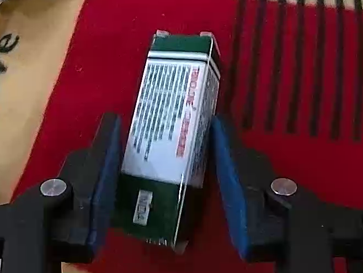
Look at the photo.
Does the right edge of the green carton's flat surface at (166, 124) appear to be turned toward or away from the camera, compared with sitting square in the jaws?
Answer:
toward
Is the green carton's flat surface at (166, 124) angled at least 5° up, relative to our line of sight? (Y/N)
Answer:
Y
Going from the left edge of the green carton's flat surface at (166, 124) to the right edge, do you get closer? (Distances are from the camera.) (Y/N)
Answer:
Y
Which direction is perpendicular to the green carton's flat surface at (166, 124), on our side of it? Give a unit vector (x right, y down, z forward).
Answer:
(-0.24, -0.25, -0.94)
